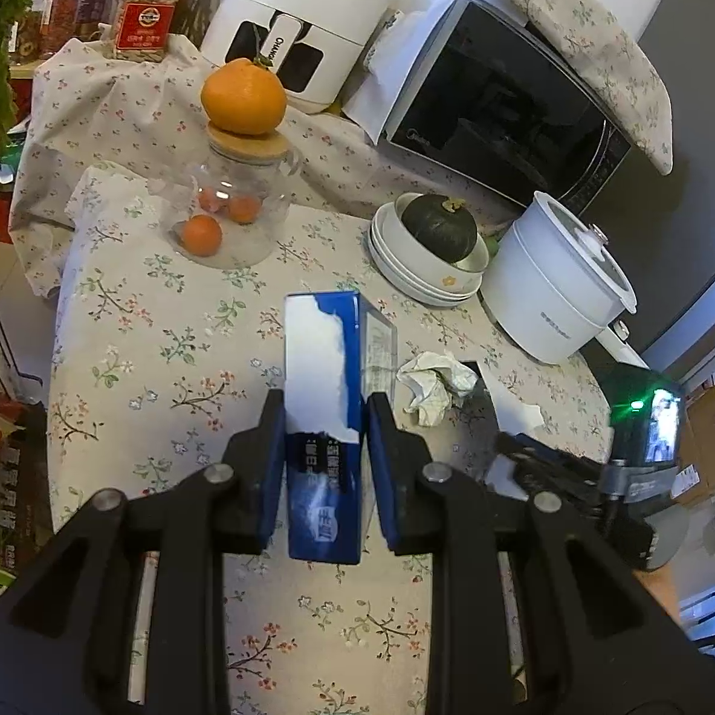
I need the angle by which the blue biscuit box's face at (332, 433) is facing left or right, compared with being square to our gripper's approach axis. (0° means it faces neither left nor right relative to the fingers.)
14 deg left
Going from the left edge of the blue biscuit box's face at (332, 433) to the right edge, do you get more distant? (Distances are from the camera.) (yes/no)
no
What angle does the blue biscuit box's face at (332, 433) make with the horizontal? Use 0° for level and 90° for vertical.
48 deg
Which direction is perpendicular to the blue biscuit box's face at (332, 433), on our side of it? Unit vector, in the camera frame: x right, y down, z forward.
x=-0.13, y=-0.04, z=-0.99
